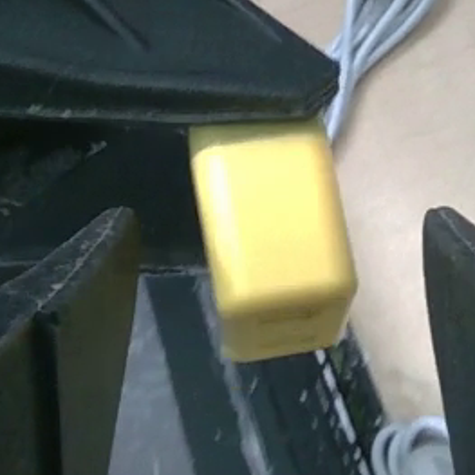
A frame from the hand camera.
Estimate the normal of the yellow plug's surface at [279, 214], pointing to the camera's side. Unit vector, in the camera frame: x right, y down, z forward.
(-0.06, -0.25, -0.97)
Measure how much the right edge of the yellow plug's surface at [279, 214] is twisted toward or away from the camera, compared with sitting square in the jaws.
0°
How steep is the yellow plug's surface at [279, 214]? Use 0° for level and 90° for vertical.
33°
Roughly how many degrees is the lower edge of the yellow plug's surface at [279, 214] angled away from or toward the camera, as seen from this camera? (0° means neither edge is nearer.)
Toward by 16°
